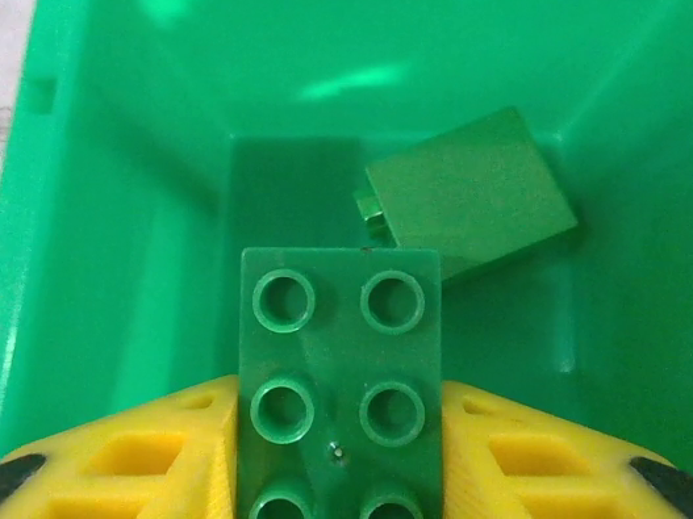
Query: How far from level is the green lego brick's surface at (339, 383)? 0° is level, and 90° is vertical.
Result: 11 degrees
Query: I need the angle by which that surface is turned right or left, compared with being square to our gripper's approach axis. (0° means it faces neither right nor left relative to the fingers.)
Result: 2 degrees left
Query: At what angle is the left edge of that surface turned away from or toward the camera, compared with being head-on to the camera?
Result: 2 degrees away from the camera
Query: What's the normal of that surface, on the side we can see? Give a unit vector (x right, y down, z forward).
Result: (-0.03, 0.01, -1.00)
